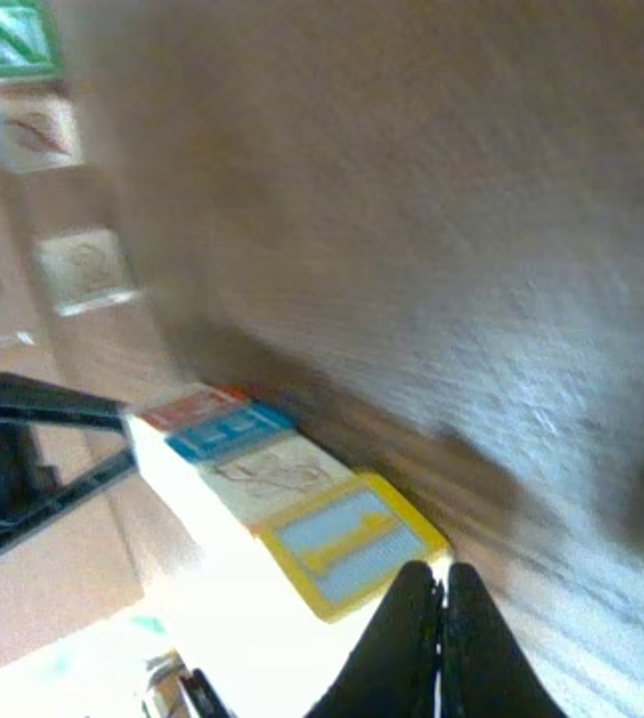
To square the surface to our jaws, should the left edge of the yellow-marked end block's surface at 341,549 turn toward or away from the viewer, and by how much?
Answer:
turn it 4° toward the viewer
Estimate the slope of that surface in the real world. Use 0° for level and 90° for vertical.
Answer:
86°
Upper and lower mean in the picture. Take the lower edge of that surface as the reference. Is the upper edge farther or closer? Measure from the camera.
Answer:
farther
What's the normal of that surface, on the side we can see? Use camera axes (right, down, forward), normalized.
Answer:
x=-0.16, y=-0.86, z=-0.48
